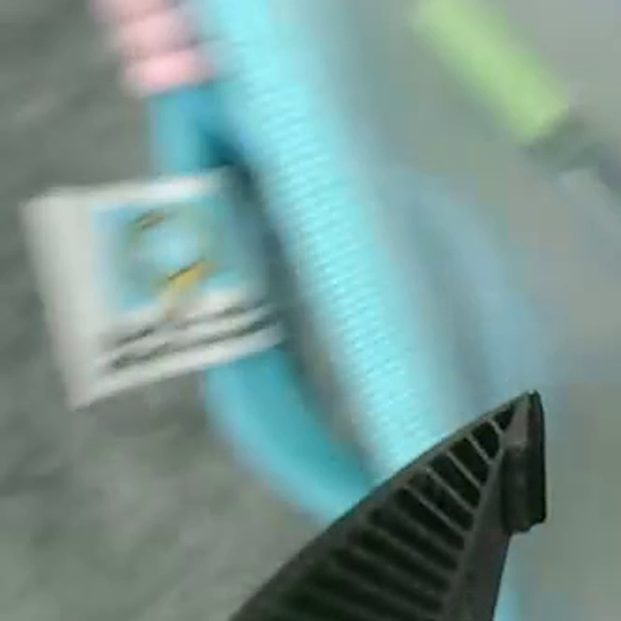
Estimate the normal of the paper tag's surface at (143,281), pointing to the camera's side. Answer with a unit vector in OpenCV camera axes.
(-0.18, 0.15, -0.97)
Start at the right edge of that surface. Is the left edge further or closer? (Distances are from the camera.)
Further
